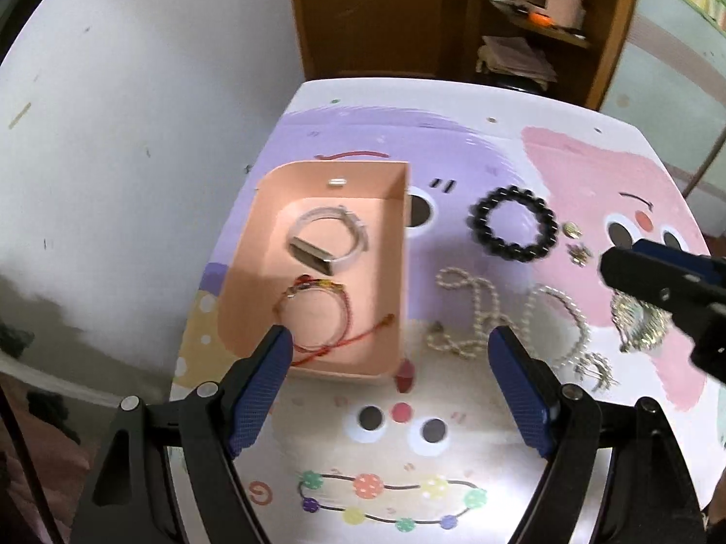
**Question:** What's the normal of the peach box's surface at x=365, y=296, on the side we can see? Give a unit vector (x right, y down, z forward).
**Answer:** x=-0.08, y=-0.49, z=-0.87

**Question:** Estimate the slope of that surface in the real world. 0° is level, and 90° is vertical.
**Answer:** 0°.

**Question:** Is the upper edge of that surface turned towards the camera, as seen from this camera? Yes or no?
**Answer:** No.

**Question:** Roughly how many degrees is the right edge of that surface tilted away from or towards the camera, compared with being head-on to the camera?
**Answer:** 4° towards the camera.

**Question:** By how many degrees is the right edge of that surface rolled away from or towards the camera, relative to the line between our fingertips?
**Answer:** 1° towards the camera.

